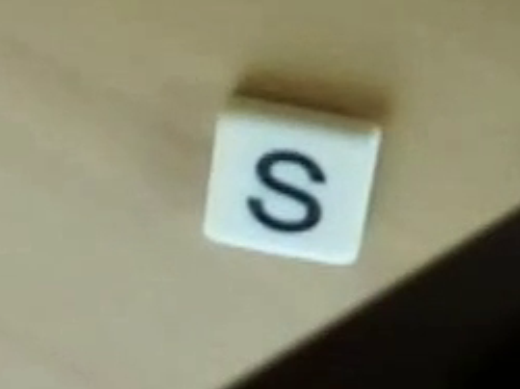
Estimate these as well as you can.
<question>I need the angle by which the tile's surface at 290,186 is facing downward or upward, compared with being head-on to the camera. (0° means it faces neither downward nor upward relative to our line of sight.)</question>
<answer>down by 33 degrees</answer>
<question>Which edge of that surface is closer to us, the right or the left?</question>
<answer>right</answer>
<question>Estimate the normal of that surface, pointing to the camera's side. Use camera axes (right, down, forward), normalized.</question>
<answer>[-0.20, 0.54, -0.82]</answer>
